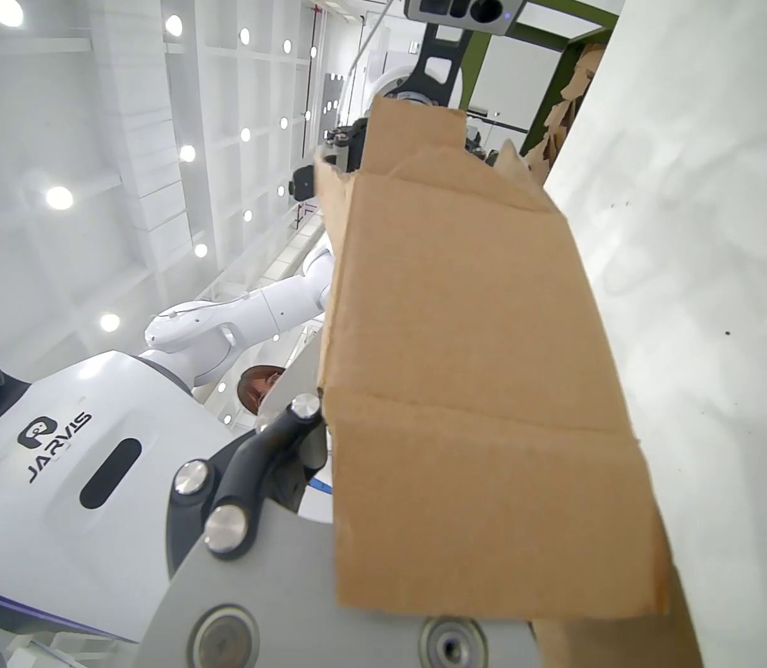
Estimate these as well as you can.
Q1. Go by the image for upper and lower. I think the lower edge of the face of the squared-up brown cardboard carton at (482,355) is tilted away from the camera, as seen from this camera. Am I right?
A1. Nope.

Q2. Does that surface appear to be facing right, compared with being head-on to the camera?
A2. Yep.

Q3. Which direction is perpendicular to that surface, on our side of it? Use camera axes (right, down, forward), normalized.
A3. (0.10, -0.47, -0.88)

